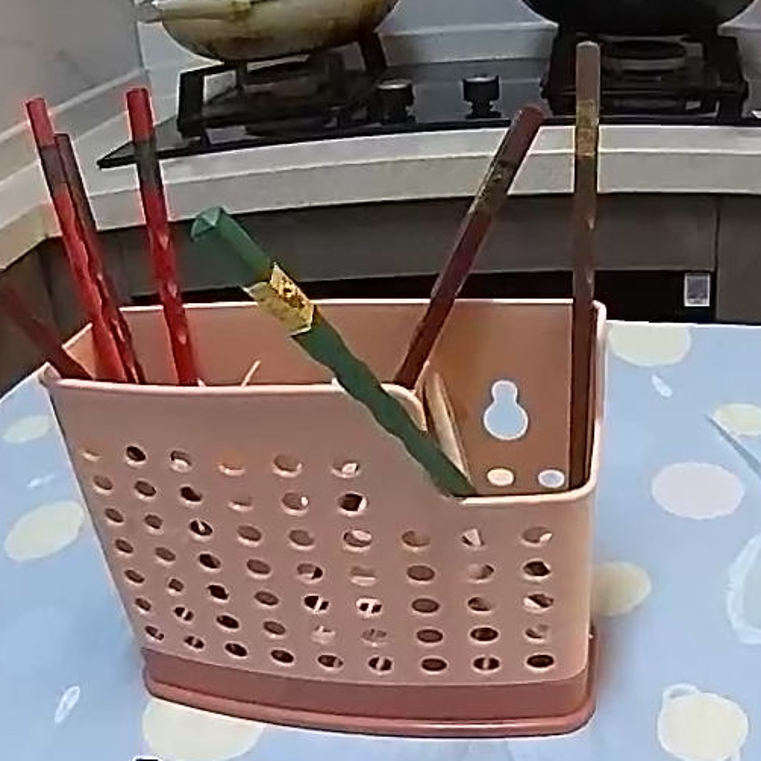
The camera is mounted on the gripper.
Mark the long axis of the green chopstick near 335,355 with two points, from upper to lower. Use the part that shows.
201,212 and 470,499
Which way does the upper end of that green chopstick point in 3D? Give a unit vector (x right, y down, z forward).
[-0.47, -0.52, -0.71]
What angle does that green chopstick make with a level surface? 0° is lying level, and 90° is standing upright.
57 degrees
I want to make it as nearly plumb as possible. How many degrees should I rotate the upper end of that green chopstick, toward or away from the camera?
turn it 23 degrees away from the camera
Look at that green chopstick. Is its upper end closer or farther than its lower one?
closer
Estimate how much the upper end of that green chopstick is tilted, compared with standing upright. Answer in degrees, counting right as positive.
-26
